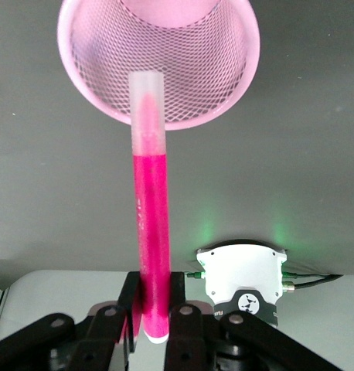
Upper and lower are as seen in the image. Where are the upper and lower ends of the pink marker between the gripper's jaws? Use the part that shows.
[146, 71] and [156, 343]
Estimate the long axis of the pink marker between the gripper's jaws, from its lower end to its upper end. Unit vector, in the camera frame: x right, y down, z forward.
x=-0.02, y=-0.98, z=-0.20
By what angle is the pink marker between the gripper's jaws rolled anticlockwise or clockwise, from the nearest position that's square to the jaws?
0°
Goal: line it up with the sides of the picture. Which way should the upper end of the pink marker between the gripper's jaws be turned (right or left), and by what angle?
turn it right by 2°
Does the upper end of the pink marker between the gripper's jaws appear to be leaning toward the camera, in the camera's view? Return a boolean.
true
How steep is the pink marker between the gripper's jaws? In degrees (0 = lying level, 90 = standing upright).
47°
